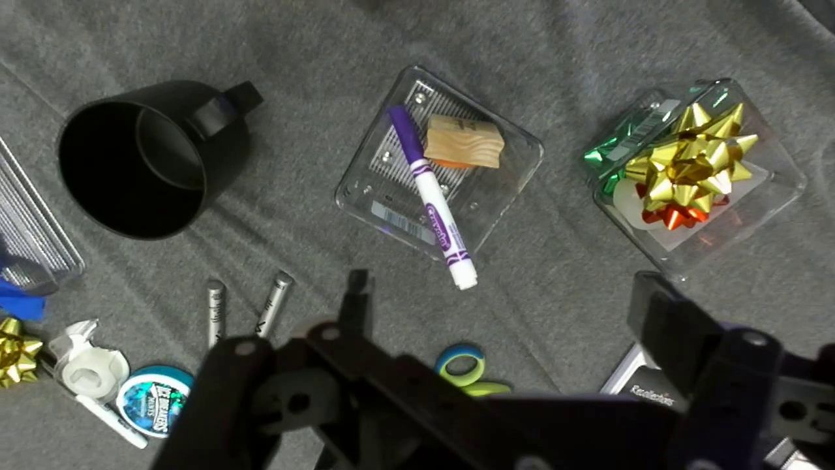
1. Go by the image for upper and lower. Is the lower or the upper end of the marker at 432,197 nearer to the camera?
lower
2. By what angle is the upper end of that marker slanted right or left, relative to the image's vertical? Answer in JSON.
{"direction": "left", "degrees": 22}
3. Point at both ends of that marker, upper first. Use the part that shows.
395,105 and 468,288
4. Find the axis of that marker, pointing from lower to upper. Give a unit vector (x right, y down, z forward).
[-0.34, -0.90, 0.28]
